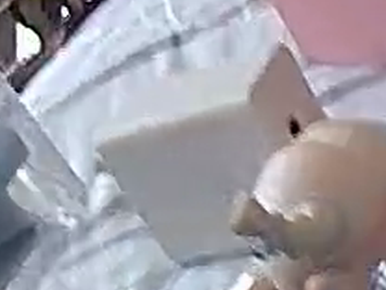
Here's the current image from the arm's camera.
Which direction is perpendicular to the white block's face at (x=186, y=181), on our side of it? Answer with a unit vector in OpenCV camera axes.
[-0.45, 0.57, -0.69]
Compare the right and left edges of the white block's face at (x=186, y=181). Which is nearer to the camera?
Right
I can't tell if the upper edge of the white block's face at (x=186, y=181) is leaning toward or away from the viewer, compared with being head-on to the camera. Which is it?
Toward
